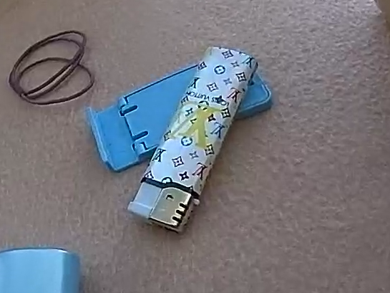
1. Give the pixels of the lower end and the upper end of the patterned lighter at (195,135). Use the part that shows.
(156,224) and (233,47)
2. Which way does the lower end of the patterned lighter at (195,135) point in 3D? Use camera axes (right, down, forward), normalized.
[-0.39, 0.86, -0.34]
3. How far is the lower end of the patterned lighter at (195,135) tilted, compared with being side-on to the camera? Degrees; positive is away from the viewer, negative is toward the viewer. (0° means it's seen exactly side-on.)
-22
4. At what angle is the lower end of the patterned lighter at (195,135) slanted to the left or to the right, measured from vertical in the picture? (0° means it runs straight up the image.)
left by 24 deg
